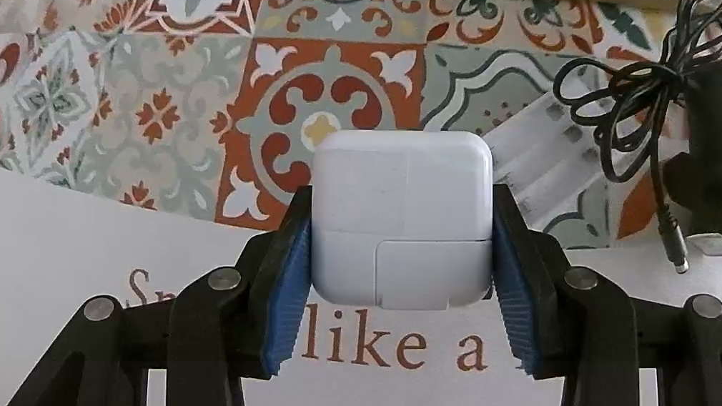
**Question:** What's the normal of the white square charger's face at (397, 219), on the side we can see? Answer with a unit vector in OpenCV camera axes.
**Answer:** [-0.10, 0.03, -0.99]

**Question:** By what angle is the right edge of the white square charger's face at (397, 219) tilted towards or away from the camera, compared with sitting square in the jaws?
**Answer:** Towards the camera by 2°

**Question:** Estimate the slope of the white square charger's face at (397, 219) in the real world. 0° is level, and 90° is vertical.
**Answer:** 11°

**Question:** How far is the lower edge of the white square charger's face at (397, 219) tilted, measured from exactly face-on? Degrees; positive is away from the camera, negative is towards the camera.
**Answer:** 4

